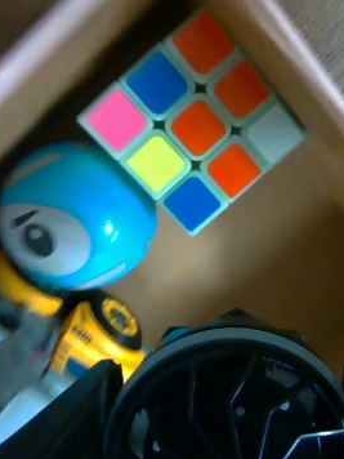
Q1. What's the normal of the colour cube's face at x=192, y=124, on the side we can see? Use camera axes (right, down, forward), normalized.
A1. (0.01, 0.27, -0.96)

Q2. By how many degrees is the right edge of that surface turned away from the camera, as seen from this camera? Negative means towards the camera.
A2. 3

